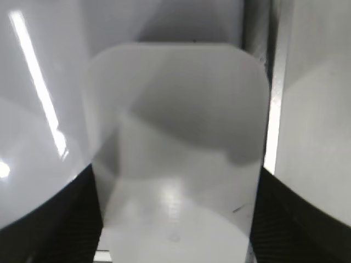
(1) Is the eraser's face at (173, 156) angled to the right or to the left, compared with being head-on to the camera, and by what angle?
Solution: to the left by 4°
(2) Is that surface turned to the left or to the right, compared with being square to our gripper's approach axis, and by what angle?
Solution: to the left by 4°
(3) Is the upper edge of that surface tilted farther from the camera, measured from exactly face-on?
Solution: nope
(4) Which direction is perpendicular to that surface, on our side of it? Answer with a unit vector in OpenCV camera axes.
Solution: (-0.05, 0.39, -0.92)
